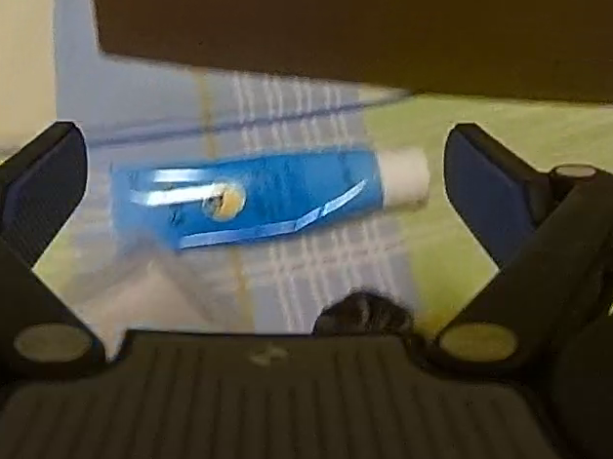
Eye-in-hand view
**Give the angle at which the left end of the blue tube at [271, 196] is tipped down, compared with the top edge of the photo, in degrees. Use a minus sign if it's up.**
8

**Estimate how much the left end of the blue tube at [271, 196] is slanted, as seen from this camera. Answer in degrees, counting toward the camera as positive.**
-4

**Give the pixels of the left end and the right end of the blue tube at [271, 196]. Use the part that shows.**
[112, 214] and [430, 170]

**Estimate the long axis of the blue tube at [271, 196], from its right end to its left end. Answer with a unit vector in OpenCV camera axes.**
(-0.99, 0.14, 0.03)

